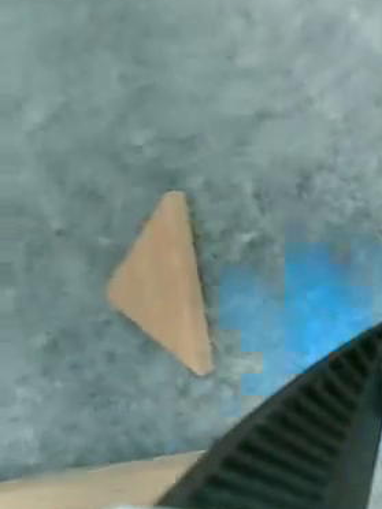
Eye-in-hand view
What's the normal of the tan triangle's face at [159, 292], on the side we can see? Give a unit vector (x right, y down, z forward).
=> [-0.50, 0.14, -0.85]
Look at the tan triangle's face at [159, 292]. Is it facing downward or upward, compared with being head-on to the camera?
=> Downward.
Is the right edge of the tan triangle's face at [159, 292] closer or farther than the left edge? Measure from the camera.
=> Closer.
